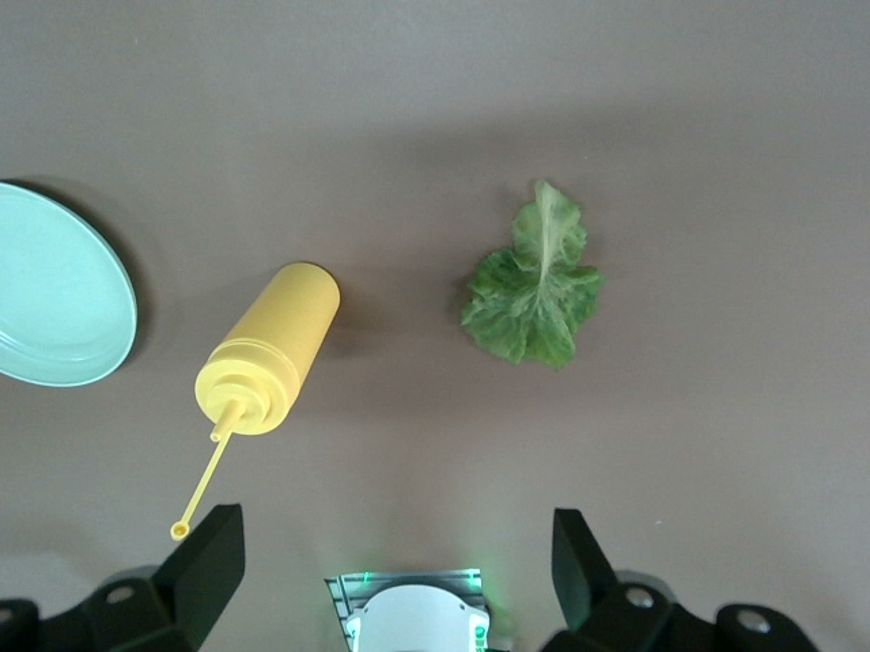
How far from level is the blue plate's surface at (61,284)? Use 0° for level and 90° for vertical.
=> 1 degree
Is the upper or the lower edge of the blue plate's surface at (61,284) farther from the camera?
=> Lower
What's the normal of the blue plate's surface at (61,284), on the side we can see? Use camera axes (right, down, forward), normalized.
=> x=-0.05, y=0.47, z=-0.88
